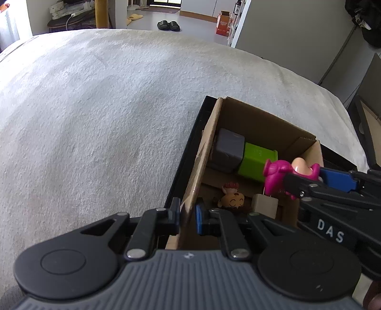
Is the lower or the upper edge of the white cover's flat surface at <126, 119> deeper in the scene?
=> the upper edge
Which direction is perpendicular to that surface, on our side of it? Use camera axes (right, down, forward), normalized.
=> [0.17, -0.53, -0.83]
